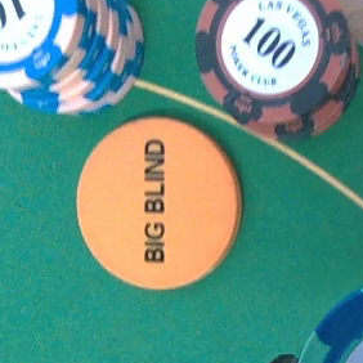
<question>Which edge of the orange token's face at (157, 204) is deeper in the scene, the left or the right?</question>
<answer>Left</answer>
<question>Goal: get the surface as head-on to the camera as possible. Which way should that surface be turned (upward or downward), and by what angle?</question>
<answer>Turn it 2 deg up</answer>
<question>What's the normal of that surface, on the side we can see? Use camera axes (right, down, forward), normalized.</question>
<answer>[-0.51, 0.00, -0.86]</answer>
